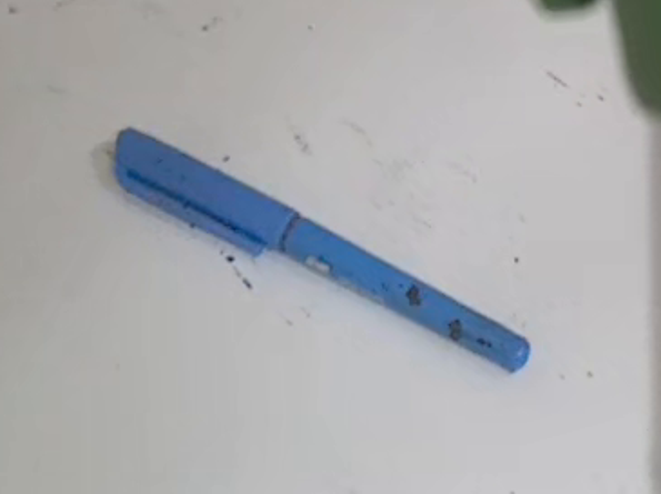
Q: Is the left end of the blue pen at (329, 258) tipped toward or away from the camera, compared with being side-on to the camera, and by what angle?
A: 13 degrees away from the camera.
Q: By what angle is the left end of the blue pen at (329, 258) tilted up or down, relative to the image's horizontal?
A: 26 degrees up.
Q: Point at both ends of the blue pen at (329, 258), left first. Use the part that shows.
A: (110, 149) and (528, 356)
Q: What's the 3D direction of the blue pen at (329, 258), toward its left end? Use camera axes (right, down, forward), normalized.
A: [-0.87, -0.43, 0.23]
